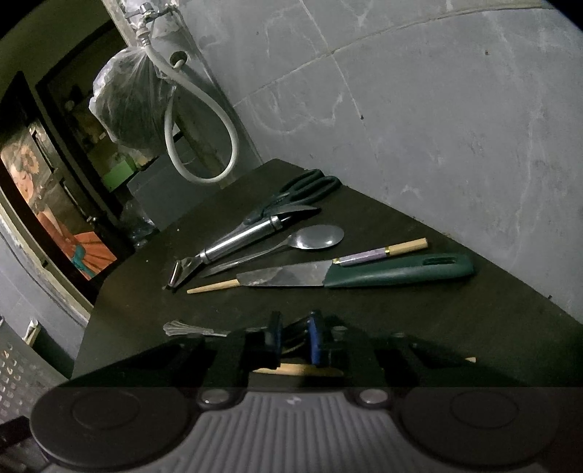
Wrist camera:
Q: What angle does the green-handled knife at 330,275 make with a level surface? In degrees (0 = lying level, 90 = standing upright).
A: 2 deg.
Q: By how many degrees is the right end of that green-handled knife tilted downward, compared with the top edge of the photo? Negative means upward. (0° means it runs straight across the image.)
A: -4
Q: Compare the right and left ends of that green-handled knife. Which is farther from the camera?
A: Left.
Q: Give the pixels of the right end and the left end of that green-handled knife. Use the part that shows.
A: 473,263 and 187,283
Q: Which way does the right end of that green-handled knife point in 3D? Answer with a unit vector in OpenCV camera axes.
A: [0.81, -0.14, -0.57]
